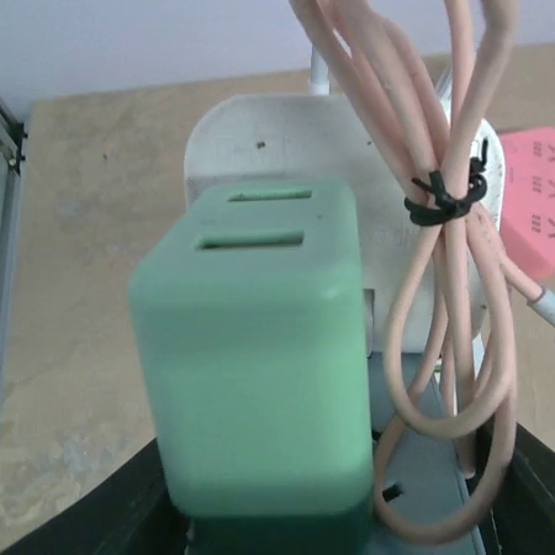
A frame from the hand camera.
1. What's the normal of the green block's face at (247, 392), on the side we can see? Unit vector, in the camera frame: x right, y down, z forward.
[-0.11, 0.37, -0.92]
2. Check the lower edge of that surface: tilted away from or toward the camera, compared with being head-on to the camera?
Away
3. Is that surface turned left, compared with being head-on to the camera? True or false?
True
